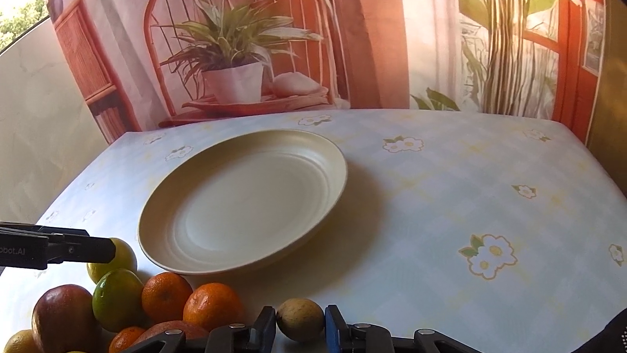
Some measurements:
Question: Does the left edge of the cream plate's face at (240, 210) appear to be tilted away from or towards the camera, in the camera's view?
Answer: away

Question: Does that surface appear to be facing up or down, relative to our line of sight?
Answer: up

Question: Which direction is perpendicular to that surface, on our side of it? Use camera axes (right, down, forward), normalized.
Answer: (-0.17, -0.79, -0.59)

